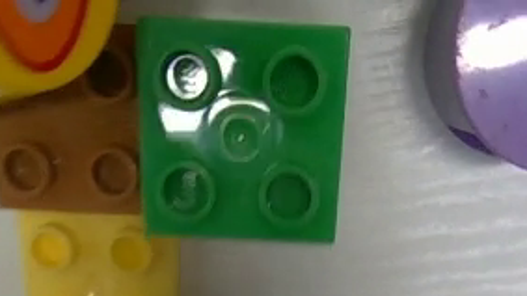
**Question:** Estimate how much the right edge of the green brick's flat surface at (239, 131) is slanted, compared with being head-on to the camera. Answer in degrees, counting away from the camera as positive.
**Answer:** 3

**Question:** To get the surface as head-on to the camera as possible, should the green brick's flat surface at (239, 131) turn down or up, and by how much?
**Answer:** turn it down by 4°

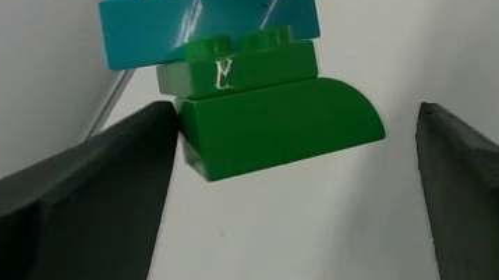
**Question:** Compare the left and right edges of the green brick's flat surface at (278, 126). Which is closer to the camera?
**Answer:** left

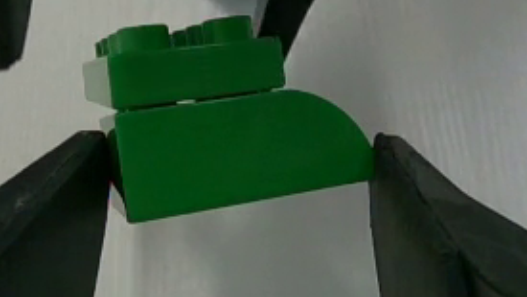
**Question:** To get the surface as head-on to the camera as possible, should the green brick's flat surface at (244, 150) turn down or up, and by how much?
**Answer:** turn it up by 1°

